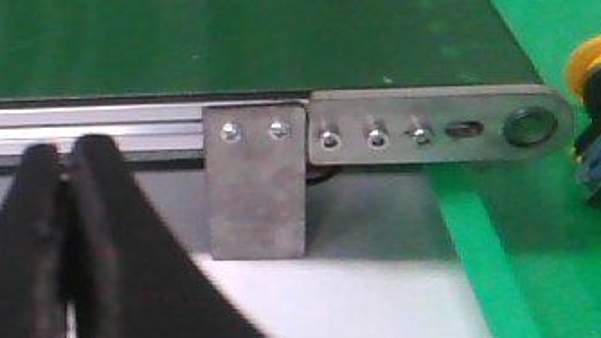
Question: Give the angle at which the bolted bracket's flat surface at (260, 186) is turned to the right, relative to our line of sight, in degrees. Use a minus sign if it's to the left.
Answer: 8

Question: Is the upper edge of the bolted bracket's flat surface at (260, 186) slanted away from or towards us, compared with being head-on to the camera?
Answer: Towards us.

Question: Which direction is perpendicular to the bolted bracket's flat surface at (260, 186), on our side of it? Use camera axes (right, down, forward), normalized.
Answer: (0.13, 0.67, -0.73)

